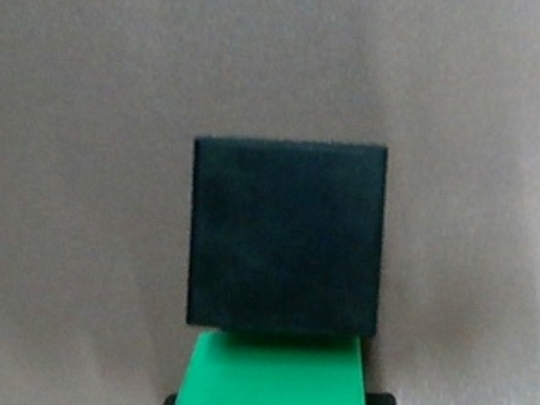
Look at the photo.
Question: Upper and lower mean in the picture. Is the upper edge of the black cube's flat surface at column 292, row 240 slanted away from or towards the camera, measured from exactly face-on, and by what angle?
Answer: Towards by 7 deg

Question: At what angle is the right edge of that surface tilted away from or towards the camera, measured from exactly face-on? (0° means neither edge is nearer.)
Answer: Towards by 5 deg

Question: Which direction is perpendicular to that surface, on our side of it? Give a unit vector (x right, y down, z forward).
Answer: [-0.11, 0.07, -0.99]

